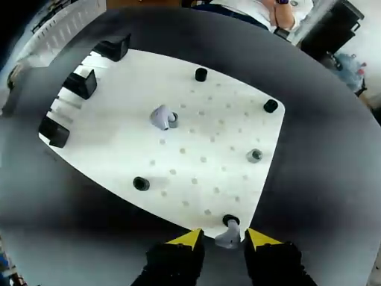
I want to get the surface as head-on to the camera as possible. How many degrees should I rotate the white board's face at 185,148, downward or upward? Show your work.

Normal (right, down, forward): [0.01, -0.31, -0.95]
Result: Turn it 16 deg downward

